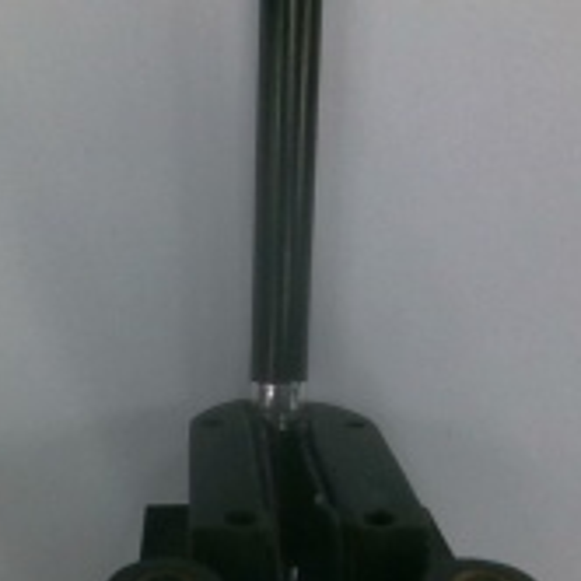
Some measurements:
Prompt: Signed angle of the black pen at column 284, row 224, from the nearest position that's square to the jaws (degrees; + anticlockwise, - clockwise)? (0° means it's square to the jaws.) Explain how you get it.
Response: Ends: upper column 294, row 1; lower column 275, row 421
Axis, lower to upper (right, down, forward): x=0.04, y=-1.00, z=-0.02
Fingers: x=-0.11, y=-0.15, z=0.98
Result: -1

